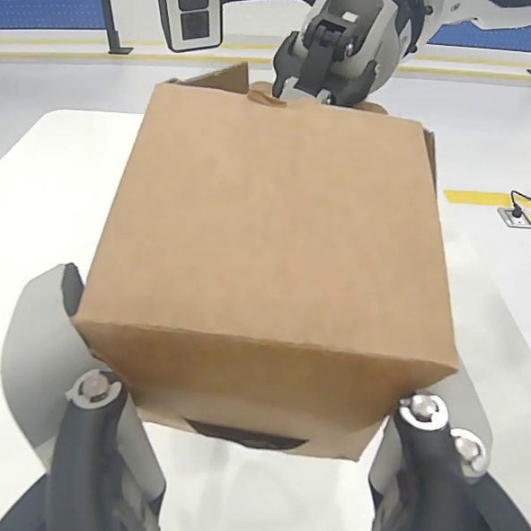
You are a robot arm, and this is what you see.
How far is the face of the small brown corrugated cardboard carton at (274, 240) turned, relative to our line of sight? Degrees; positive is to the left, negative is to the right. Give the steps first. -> Normal (right, down, forward): [0.06, -0.53, -0.84]
Result: -6
